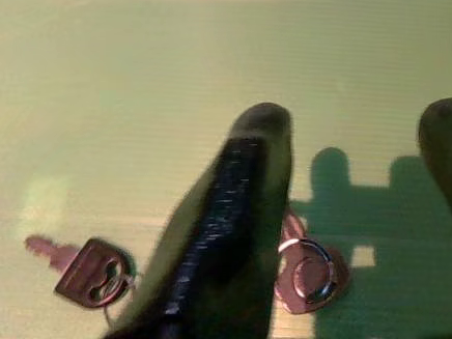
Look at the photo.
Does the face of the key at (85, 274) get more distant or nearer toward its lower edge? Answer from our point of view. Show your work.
Normal (right, down, forward): (-0.21, -0.41, -0.89)
Result: nearer
